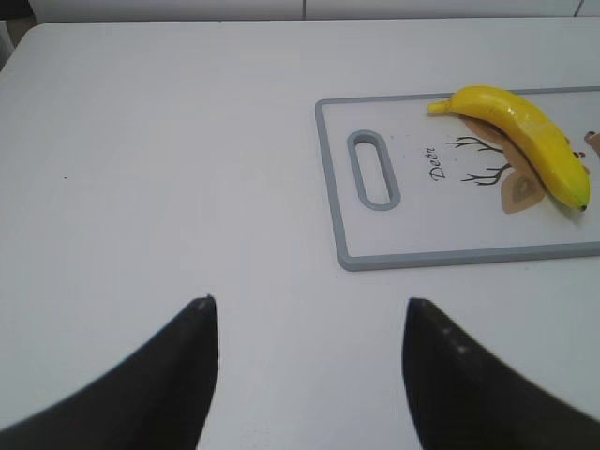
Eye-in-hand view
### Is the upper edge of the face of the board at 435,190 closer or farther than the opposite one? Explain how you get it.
Normal (right, down, forward): [0.01, -0.62, -0.79]
Result: farther

